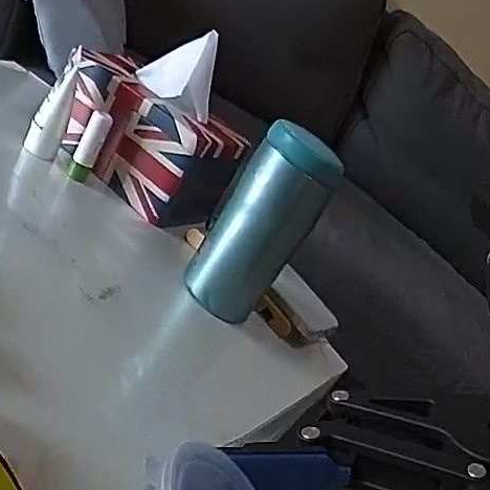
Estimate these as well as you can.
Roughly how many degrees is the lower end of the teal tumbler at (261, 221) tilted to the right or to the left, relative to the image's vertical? To the left by 32°.
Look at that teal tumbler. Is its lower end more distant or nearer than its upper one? More distant.
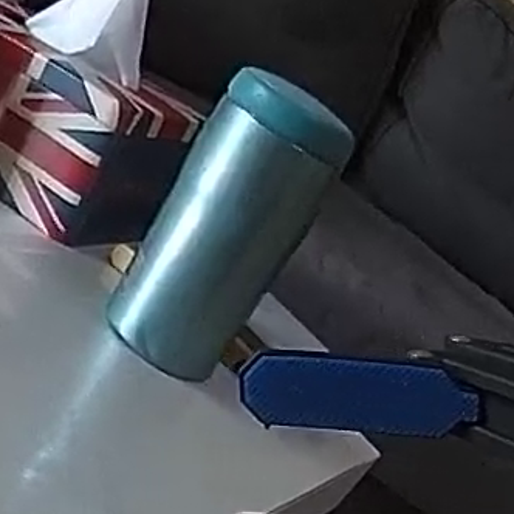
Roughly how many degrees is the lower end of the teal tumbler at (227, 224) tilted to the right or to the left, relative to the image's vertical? To the left by 30°.
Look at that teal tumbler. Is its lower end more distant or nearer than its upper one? More distant.
